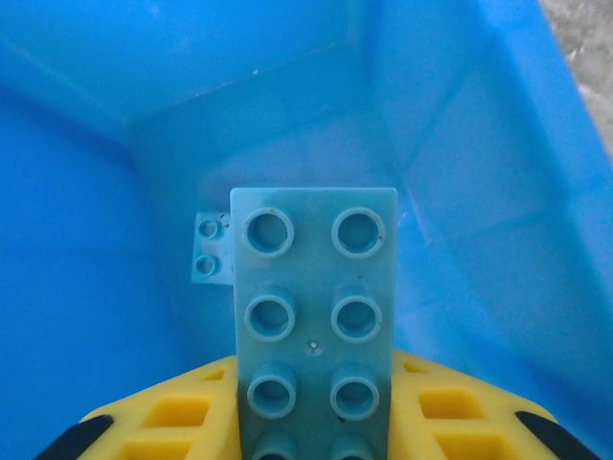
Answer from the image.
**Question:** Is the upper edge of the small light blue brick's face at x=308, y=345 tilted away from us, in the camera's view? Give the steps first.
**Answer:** Normal (right, down, forward): [-0.05, 0.13, -0.99]
Result: No.

